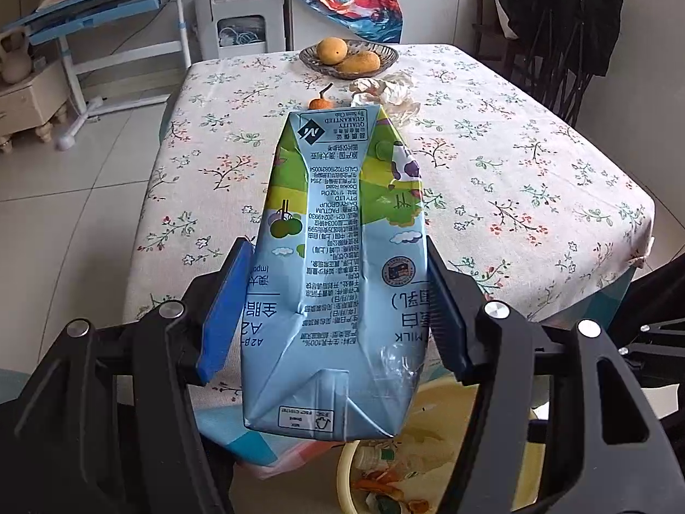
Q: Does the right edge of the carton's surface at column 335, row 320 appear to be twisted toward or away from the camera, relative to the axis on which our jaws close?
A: Toward
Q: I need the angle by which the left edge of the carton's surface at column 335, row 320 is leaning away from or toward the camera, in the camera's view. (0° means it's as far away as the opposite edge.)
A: 7 degrees away
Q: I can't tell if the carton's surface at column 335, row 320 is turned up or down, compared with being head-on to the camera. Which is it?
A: Up
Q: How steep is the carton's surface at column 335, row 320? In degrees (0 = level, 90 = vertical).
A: 15 degrees
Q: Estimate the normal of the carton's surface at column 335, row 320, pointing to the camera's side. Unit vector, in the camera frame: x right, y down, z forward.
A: x=-0.10, y=-0.41, z=-0.91
